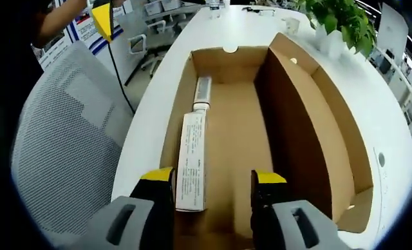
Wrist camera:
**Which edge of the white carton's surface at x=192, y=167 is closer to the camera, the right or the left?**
The right edge.

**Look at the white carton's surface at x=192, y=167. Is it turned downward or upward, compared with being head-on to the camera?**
Up.

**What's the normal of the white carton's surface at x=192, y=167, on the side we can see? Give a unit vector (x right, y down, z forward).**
(-0.10, -0.53, -0.84)

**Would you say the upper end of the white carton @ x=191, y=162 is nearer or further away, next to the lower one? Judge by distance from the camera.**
Further away.

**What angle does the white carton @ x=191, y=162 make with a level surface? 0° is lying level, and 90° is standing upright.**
1°.

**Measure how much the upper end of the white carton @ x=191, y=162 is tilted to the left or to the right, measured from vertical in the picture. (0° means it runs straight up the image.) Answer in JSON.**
{"direction": "right", "degrees": 2}

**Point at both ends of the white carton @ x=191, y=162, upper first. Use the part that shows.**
x=193, y=111 and x=190, y=211

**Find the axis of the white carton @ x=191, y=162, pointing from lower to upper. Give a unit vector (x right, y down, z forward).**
(-0.01, -0.85, 0.53)

